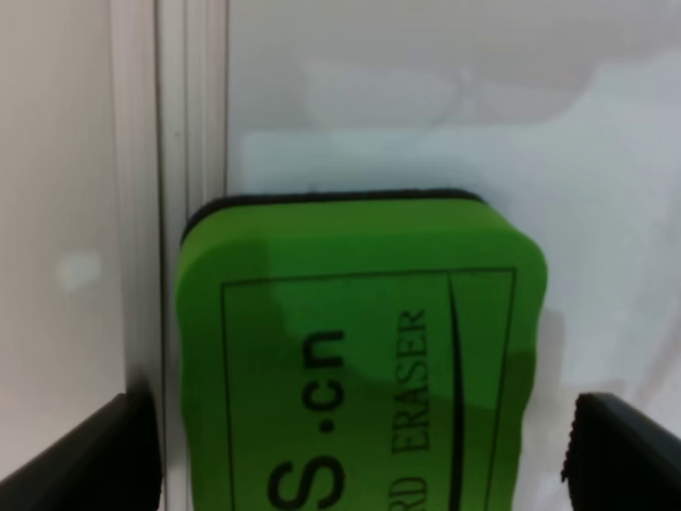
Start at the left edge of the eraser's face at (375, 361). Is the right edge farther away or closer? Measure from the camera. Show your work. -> Normal (right, down, forward): x=0.15, y=0.38, z=-0.91
Result: farther away
